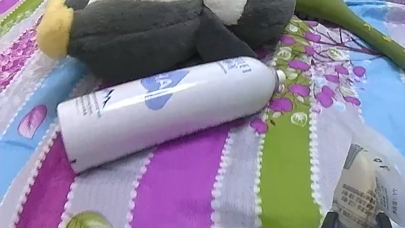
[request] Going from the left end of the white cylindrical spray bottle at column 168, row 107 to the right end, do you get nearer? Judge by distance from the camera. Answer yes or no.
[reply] no
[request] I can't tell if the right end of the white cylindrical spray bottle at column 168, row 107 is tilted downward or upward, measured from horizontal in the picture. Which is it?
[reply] up
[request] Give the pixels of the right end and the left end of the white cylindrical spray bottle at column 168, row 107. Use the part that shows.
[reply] column 278, row 75 and column 63, row 145
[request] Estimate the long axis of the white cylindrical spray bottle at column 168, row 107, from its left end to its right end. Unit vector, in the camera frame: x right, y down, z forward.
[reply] x=0.89, y=-0.28, z=0.35
